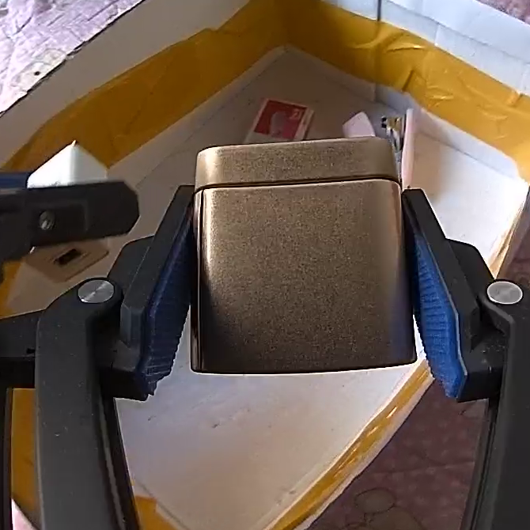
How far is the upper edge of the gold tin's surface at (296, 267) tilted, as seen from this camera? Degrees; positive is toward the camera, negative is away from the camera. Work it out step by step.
Normal (right, down, forward): (-0.17, -0.12, -0.98)
Result: -7

